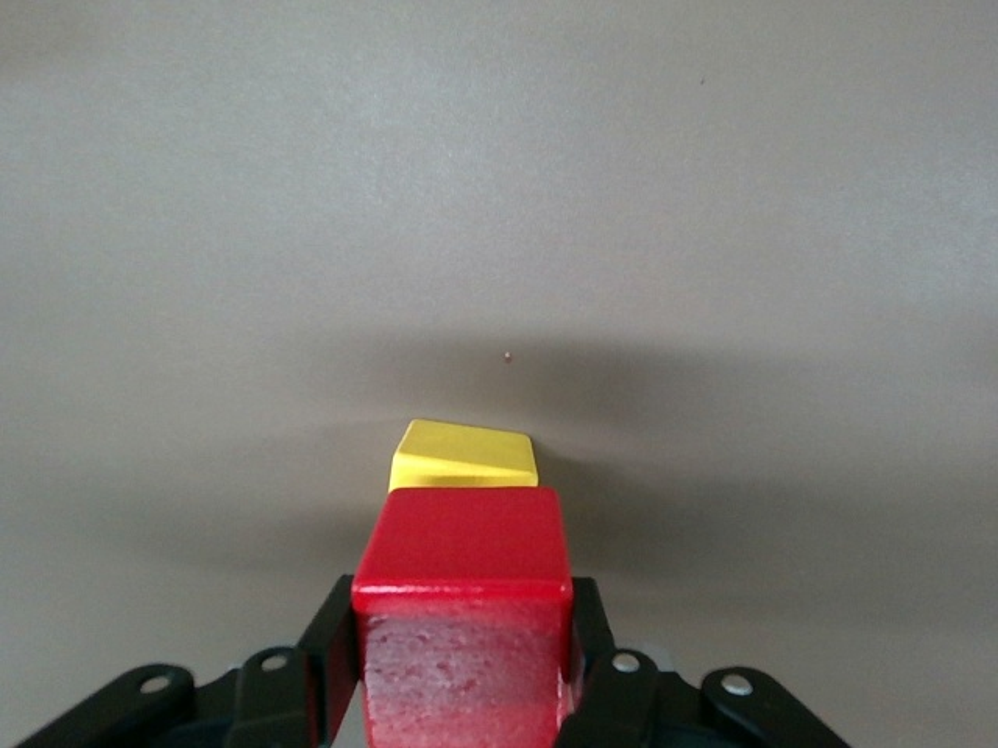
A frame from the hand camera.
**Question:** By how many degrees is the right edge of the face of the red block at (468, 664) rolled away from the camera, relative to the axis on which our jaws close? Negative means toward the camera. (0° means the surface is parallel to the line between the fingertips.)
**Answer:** 1

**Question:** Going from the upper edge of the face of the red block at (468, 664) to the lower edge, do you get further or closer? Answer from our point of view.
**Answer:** Further

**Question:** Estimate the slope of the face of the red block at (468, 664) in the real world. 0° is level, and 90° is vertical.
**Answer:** 3°

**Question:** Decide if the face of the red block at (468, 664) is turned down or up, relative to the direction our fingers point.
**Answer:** Down

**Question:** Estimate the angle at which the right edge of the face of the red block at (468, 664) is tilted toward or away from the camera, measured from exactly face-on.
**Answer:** Toward the camera by 3°

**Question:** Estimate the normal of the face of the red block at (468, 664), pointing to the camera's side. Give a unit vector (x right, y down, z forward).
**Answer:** x=0.01, y=0.24, z=-0.97

